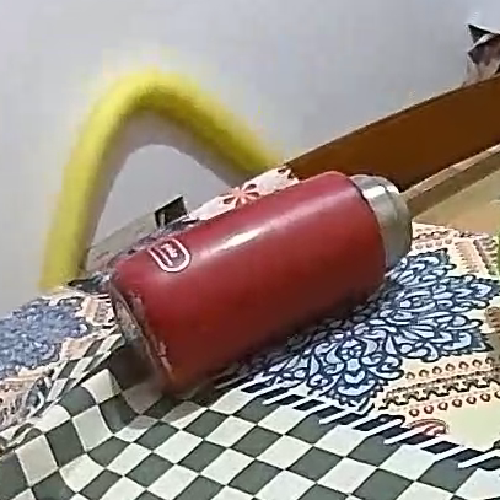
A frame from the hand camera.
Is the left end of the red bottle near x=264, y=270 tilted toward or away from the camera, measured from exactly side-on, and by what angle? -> 21° toward the camera
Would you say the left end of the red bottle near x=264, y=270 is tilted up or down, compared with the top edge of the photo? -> Down
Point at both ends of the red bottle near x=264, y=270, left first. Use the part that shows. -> x=126, y=339 and x=408, y=212
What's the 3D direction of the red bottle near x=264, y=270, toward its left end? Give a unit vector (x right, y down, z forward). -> x=-0.87, y=0.35, z=-0.33
